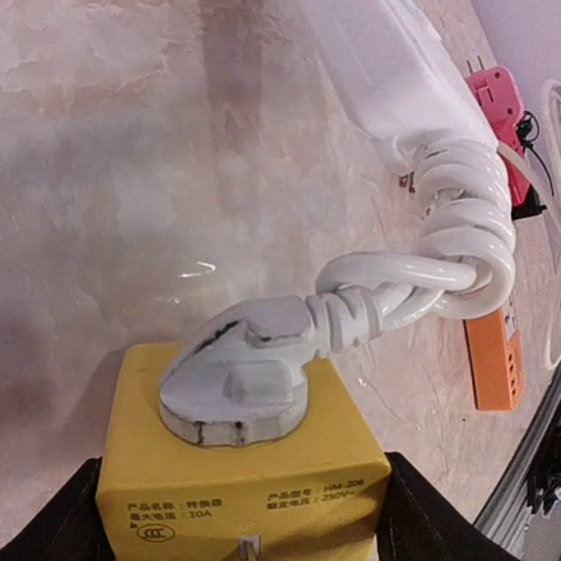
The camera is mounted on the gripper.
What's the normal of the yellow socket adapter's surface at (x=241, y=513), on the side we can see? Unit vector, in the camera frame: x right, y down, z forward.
(0.21, 0.26, -0.94)

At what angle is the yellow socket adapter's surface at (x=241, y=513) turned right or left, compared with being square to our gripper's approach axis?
right by 7 degrees

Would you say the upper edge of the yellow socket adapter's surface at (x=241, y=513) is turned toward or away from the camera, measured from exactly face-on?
toward the camera

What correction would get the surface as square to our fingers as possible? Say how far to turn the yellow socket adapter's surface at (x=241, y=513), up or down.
turn it down by 14 degrees

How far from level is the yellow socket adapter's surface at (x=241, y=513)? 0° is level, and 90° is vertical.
36 degrees

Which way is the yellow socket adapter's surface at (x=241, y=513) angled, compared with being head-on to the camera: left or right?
right

